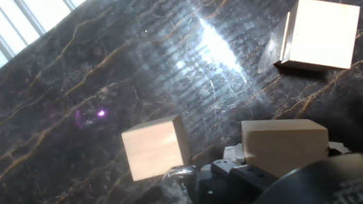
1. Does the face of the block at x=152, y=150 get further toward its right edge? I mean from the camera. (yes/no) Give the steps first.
Normal (right, down, forward): x=-0.16, y=0.06, z=-0.99
Result: No.
